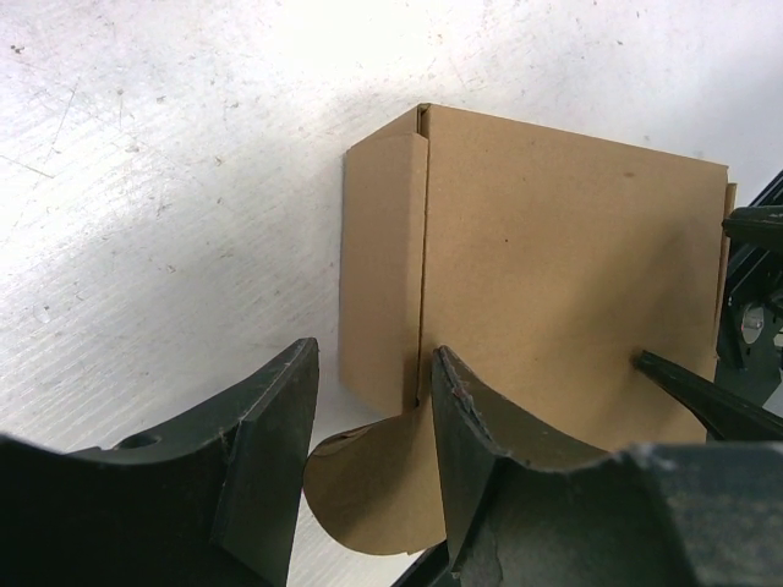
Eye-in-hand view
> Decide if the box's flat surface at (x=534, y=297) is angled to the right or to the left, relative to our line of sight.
Right.
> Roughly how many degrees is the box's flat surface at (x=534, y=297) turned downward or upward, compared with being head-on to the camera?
Down by 11°.
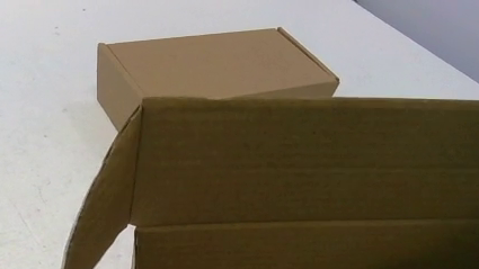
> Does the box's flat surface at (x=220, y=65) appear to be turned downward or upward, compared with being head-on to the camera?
Up.
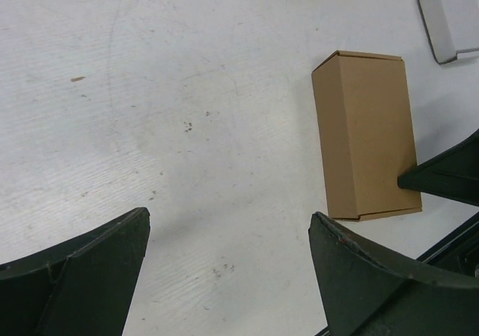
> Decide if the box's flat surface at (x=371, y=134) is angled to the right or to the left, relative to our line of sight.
Right.
